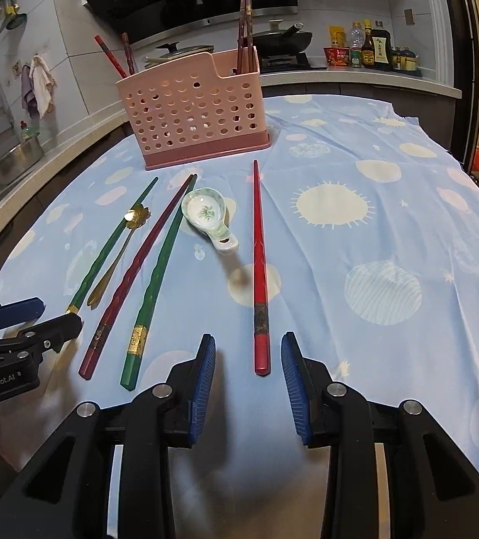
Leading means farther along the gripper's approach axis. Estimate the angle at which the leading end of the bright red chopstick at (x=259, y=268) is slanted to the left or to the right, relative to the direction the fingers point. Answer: 0 deg
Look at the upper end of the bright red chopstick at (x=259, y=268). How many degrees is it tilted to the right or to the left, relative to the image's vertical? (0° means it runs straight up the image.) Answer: left by 2 deg
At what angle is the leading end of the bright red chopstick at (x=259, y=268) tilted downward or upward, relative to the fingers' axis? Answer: up by 34 deg
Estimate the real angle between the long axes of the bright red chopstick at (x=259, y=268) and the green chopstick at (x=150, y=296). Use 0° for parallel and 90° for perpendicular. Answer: 1 deg
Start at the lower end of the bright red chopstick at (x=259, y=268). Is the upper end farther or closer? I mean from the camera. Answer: farther
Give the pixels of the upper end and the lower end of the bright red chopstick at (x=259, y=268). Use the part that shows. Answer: (x=255, y=160) and (x=263, y=375)
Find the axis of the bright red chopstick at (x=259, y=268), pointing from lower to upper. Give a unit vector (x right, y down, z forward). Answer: (0.03, -0.73, 0.68)
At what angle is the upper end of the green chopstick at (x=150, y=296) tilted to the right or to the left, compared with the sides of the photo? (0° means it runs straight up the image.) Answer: right by 17 deg
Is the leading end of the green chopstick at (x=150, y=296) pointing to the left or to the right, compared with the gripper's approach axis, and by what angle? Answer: right by 1 deg
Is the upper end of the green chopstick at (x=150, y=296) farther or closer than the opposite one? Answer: farther
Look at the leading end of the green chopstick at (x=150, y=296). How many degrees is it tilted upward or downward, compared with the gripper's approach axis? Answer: up by 33 deg
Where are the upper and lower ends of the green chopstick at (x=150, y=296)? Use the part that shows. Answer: (x=183, y=205) and (x=126, y=389)
